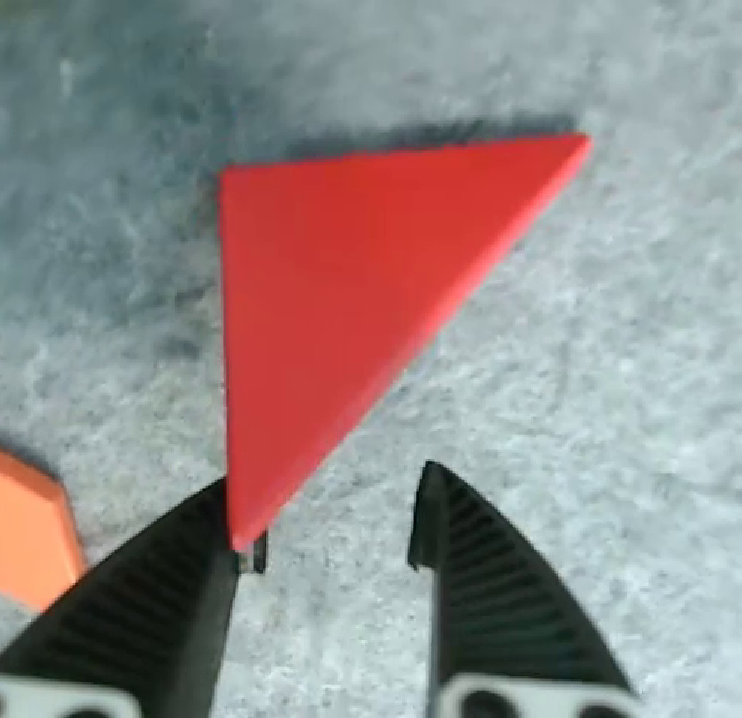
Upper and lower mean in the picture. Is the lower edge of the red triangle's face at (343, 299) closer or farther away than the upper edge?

Closer.

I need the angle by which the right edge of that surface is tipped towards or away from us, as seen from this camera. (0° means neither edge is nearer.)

Towards us by 4°.

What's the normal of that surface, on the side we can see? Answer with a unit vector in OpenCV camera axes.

[-0.02, -0.30, -0.95]

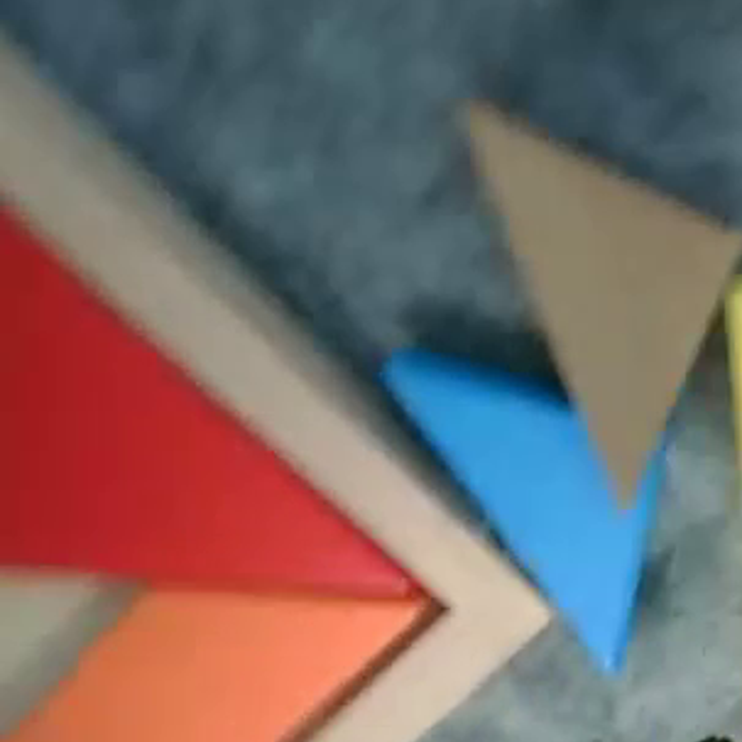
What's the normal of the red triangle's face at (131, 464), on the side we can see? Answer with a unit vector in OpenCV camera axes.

[-0.35, 0.23, -0.91]

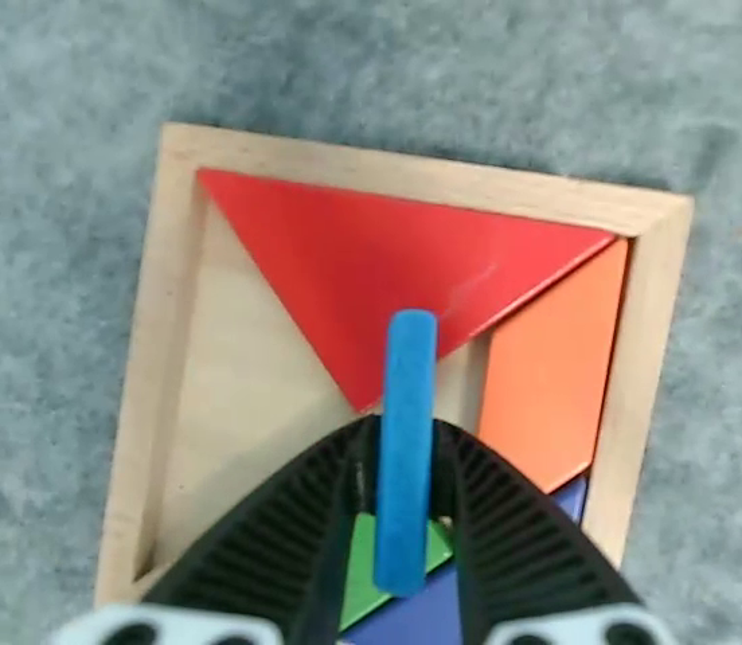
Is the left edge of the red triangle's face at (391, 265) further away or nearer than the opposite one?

Further away.

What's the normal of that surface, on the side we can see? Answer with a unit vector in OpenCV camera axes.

[-0.26, 0.02, -0.96]

